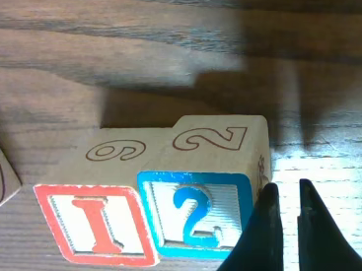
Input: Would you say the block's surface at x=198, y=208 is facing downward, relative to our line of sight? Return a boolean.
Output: True
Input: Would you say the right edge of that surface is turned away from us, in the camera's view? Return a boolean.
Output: False
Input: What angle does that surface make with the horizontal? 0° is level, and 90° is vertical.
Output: 2°.
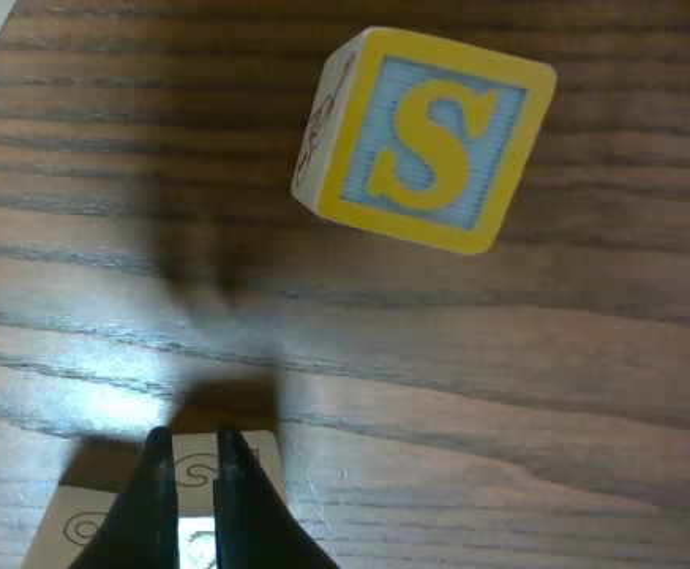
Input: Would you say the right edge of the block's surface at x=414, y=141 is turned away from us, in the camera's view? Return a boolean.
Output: True
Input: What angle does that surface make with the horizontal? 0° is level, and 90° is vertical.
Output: 0°.
